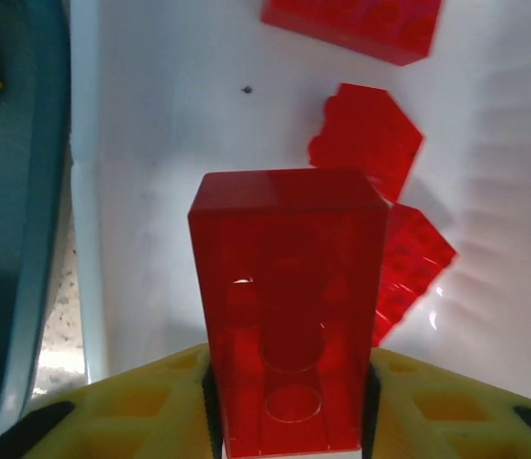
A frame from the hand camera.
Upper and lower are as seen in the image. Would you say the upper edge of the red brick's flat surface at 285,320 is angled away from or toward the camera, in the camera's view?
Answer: Toward the camera
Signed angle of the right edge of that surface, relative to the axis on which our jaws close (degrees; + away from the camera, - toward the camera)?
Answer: 5
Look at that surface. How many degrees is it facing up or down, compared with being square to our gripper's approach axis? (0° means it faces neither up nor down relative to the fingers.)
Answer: Up by 4°
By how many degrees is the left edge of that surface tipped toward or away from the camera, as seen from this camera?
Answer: Toward the camera by 5°
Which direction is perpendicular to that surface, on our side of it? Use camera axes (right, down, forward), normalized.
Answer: x=0.01, y=0.39, z=-0.92
